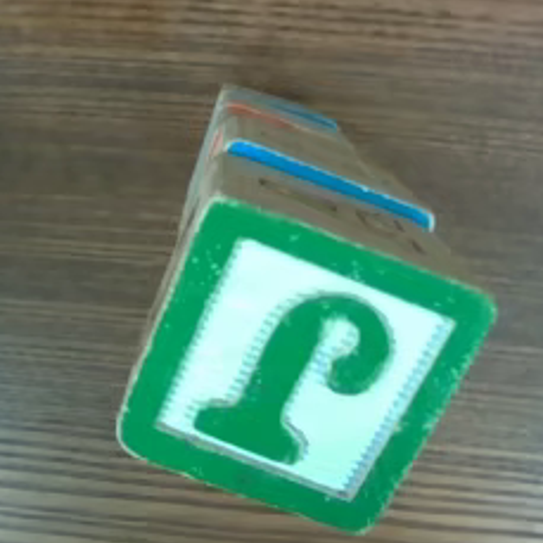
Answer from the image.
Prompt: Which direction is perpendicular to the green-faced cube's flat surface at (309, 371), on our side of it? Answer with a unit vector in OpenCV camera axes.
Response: [0.06, 0.31, -0.95]

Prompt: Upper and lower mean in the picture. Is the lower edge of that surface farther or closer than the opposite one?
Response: farther

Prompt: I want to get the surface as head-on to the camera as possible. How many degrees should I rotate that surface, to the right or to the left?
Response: turn it to the left by 6°

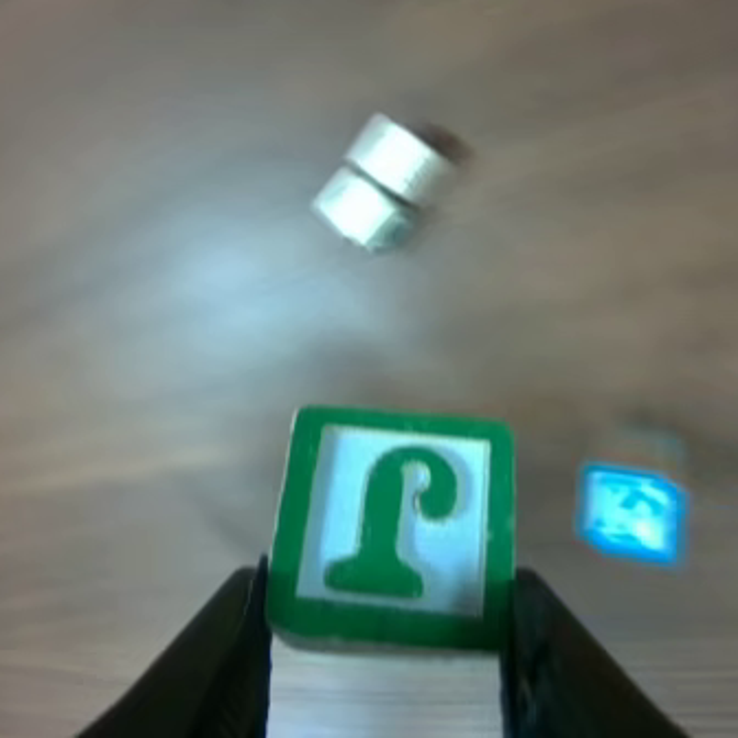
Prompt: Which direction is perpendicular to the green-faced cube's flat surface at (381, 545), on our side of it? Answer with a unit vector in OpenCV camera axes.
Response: [-0.04, -0.47, -0.88]

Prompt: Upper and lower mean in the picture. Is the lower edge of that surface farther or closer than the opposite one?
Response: closer

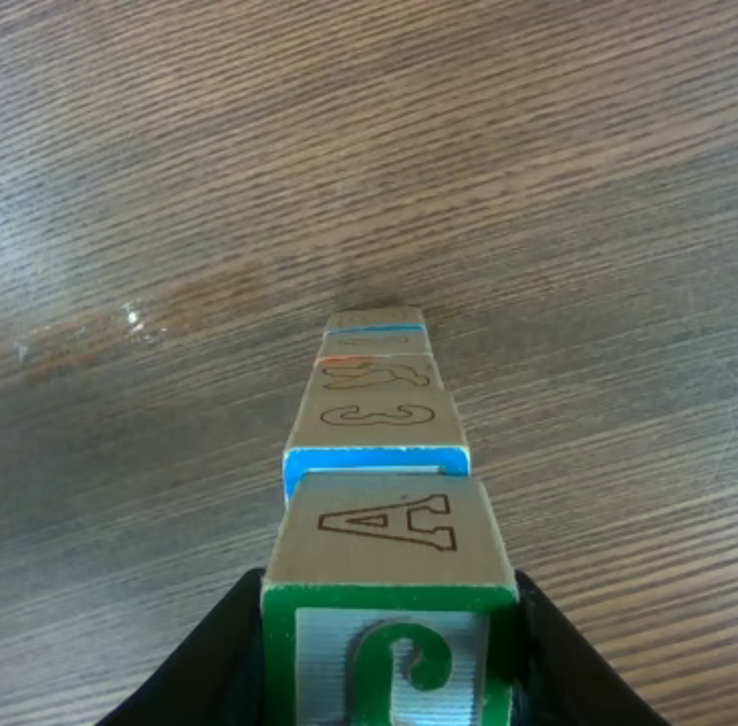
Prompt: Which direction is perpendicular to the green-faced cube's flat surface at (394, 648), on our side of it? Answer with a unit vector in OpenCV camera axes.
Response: [-0.02, 0.19, -0.98]

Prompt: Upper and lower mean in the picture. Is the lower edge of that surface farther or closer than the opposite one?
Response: farther

